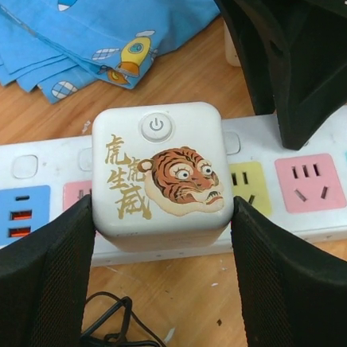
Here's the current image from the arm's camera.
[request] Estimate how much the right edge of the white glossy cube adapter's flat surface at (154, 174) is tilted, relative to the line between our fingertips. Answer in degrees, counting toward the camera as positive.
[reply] -1
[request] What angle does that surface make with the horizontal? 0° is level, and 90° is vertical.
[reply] 6 degrees
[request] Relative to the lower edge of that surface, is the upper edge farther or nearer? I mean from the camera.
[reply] Farther
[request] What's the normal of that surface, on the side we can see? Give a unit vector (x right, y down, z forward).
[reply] (0.04, -0.35, -0.94)
